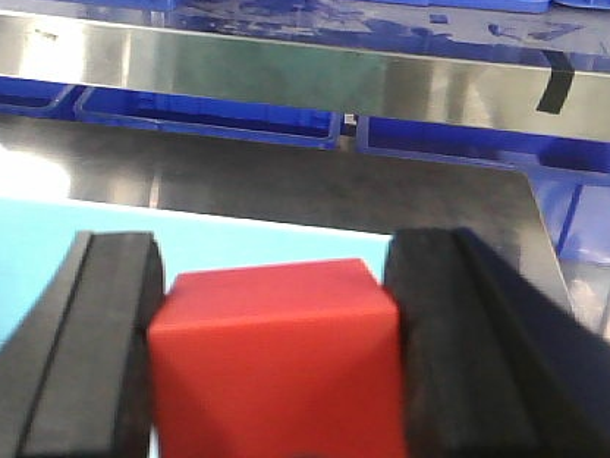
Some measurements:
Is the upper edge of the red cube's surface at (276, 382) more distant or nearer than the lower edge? Nearer
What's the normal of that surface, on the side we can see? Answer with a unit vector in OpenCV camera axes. (0.14, 0.35, -0.93)
